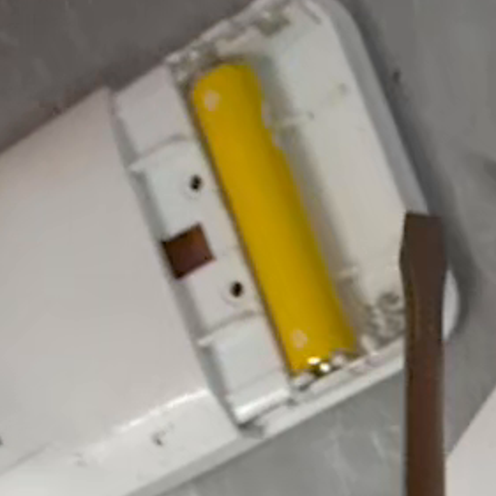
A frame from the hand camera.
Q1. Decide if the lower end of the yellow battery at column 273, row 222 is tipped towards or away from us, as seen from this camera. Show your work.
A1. Ends: lower column 327, row 368; upper column 214, row 66
Axis, upper to lower (right, down, forward): x=0.35, y=0.89, z=-0.28
Result: Towards us.

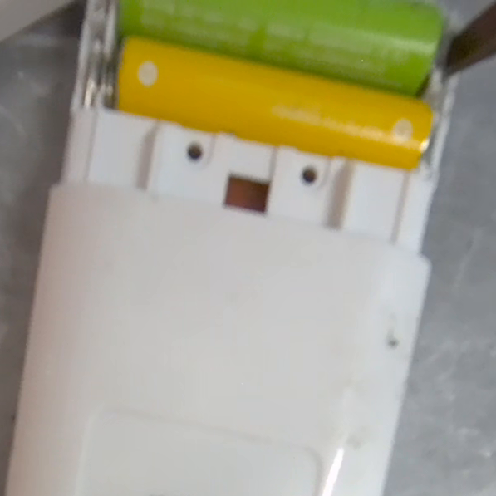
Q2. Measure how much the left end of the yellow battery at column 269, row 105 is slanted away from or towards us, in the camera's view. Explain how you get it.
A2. Ends: left column 118, row 74; right column 427, row 139
Axis, right to left (right, down, forward): x=-0.97, y=-0.22, z=-0.09
Result: Towards us by 4 deg.

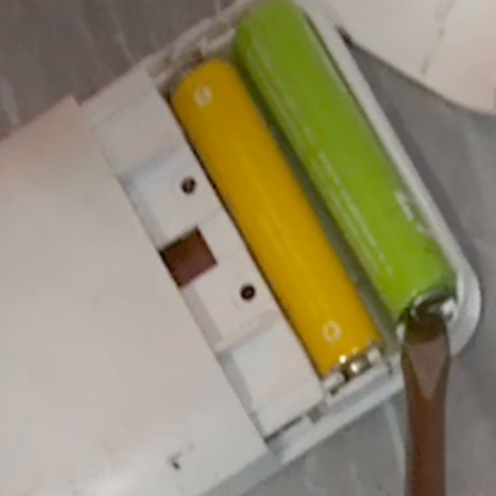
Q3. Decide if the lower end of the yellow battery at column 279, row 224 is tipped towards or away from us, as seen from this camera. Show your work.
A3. Ends: lower column 356, row 367; upper column 194, row 67
Axis, upper to lower (right, down, forward): x=0.46, y=0.80, z=-0.39
Result: Towards us.

